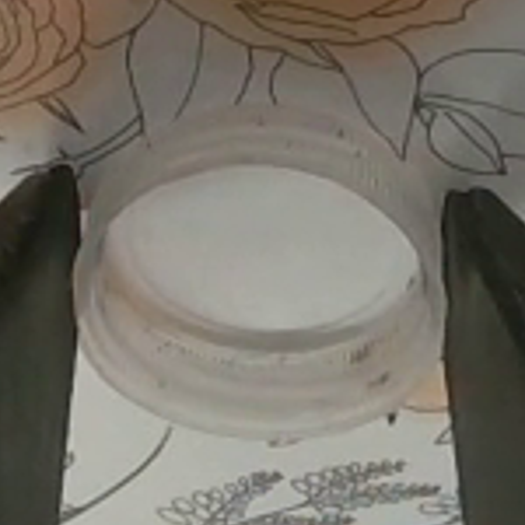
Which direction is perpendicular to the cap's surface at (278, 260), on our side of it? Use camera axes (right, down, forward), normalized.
(-0.06, 0.66, -0.74)
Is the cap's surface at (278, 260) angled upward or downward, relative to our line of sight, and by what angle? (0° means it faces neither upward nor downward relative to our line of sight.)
42 degrees downward
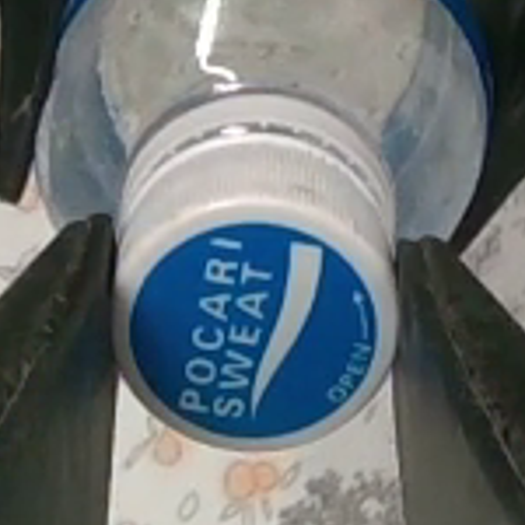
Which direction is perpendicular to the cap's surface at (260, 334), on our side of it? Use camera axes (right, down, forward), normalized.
(-0.02, 0.48, -0.88)
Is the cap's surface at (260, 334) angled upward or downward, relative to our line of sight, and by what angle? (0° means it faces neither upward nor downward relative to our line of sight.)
31 degrees downward
